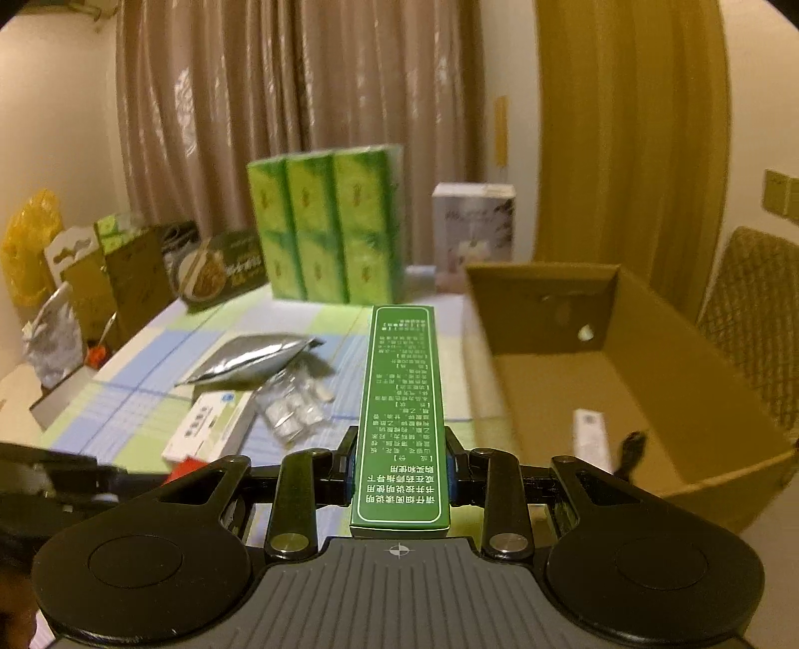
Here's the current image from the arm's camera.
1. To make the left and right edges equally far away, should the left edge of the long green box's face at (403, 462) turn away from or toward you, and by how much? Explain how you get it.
Normal (right, down, forward): [-0.02, -0.78, -0.63]
Result: 0°
